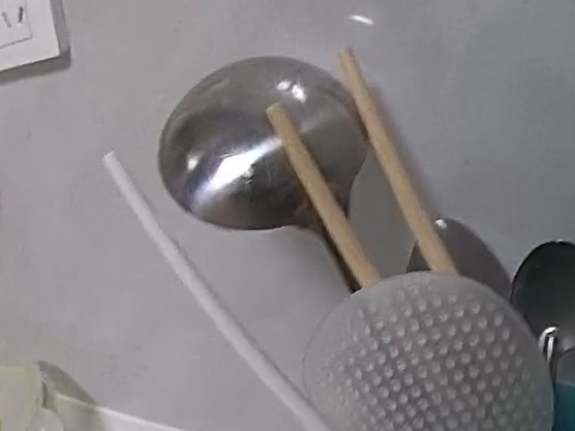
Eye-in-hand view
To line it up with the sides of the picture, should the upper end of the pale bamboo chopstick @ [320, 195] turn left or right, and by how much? turn it 29 degrees right
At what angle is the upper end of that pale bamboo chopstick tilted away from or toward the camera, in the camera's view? 4 degrees toward
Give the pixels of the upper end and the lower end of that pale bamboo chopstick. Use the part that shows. [273, 104] and [372, 285]
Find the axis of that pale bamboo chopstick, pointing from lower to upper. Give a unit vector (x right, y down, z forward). [-0.52, -0.85, -0.07]
